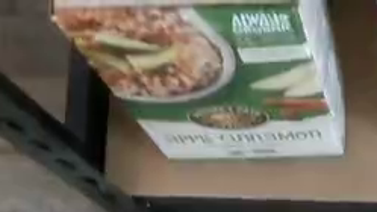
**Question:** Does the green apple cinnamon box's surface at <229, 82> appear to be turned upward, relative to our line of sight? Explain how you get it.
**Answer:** Normal (right, down, forward): x=-0.04, y=0.92, z=-0.39
Result: no

